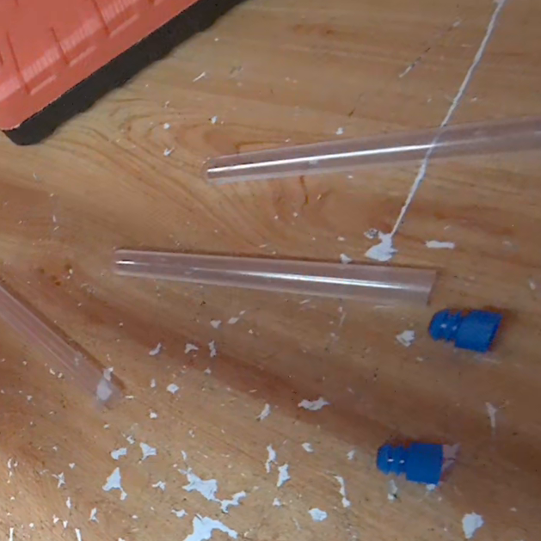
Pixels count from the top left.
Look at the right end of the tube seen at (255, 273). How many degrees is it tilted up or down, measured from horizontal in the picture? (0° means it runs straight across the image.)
Down by 5°.

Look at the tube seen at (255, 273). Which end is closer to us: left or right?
Right.

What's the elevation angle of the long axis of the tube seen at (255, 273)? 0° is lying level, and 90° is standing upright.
0°.

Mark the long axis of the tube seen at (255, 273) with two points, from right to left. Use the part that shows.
(432, 289) and (113, 260)

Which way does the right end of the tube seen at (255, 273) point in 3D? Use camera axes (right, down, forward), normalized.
[0.97, 0.16, -0.20]

